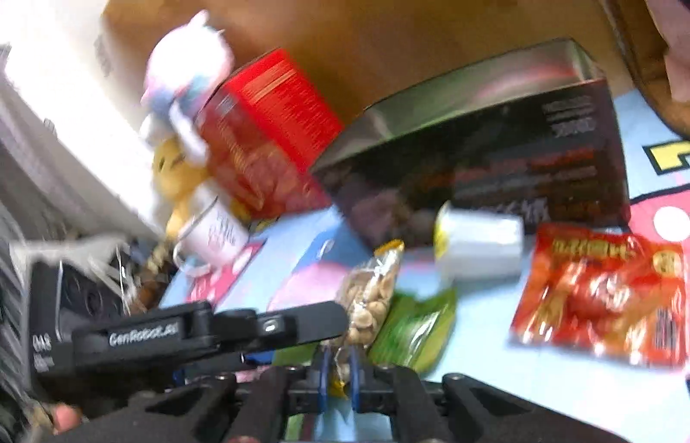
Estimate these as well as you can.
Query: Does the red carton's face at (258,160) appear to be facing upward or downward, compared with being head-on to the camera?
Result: Down
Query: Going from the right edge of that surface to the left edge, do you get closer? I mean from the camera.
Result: No
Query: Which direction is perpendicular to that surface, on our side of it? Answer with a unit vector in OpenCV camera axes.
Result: x=-0.45, y=0.70, z=-0.55
